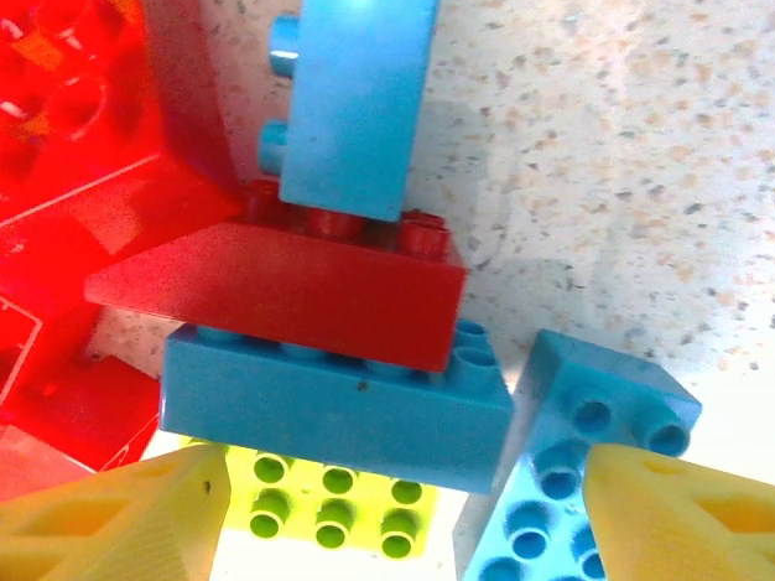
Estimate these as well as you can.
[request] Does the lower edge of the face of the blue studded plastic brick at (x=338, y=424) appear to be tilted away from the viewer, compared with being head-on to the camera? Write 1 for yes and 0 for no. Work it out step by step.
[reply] Normal (right, down, forward): x=-0.05, y=0.27, z=-0.96
Result: 1
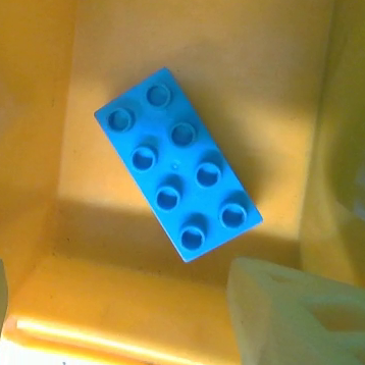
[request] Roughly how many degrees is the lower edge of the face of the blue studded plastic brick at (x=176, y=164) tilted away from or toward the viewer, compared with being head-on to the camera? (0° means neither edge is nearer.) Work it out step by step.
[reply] Normal (right, down, forward): x=-0.01, y=0.11, z=-0.99
Result: away by 4 deg
